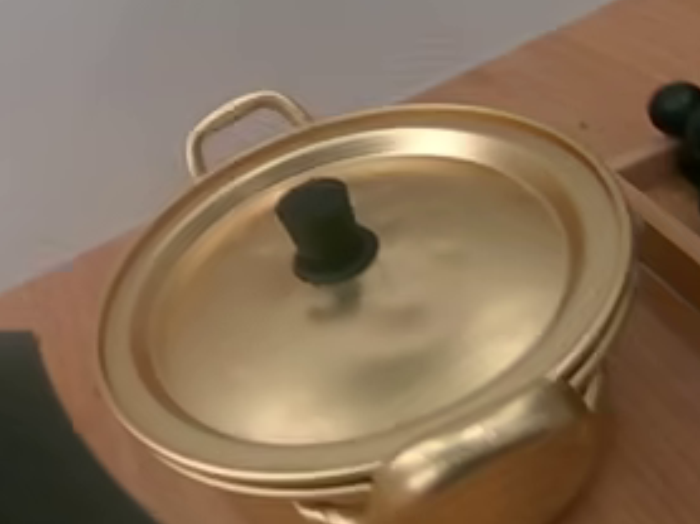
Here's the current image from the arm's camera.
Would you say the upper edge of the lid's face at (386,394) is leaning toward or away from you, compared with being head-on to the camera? Away
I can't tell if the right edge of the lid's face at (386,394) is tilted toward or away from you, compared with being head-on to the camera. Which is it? Toward
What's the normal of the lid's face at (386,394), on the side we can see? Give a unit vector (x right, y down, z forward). x=-0.30, y=-0.73, z=-0.62
